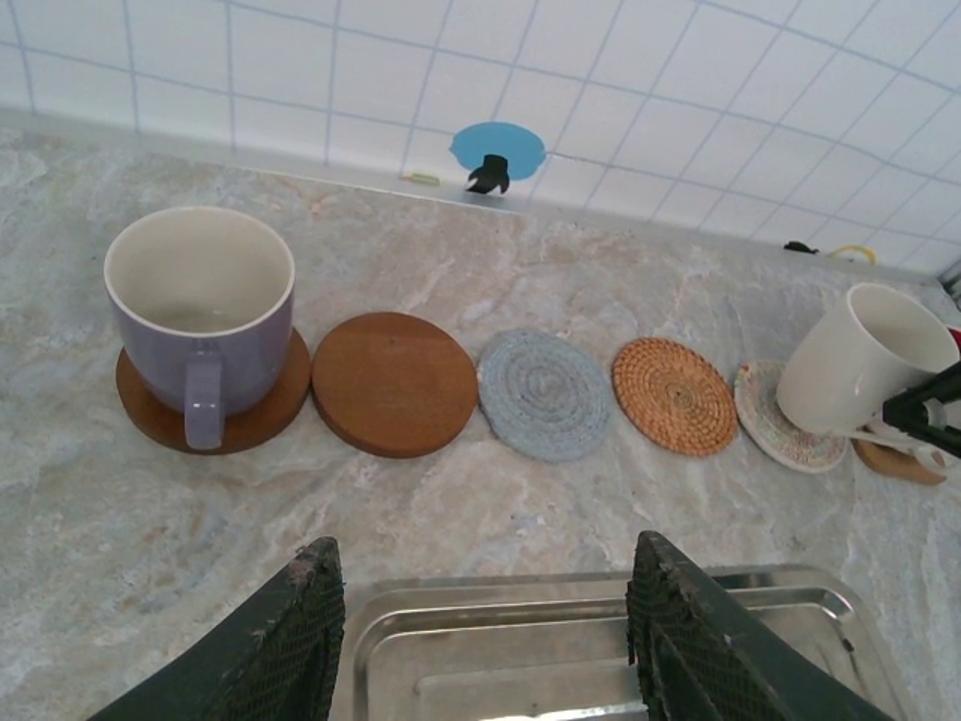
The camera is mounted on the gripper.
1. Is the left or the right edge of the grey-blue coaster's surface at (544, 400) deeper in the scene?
right
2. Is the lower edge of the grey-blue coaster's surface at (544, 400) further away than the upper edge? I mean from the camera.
nope
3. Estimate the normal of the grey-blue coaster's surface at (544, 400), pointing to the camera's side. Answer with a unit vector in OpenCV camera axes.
[0.29, -0.57, -0.77]
